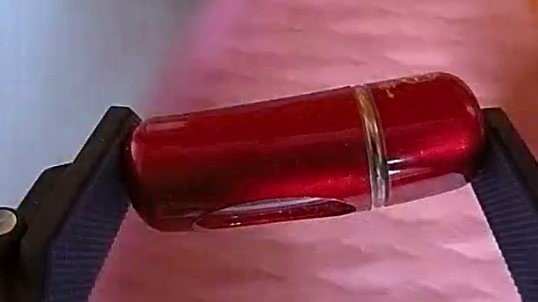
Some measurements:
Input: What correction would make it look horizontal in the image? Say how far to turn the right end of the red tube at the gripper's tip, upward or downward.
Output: Turn it down by 11 degrees.
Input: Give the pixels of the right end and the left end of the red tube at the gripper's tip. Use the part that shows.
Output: <482, 117> and <127, 186>
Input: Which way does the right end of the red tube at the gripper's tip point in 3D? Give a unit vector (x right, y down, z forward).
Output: [0.98, -0.19, -0.05]
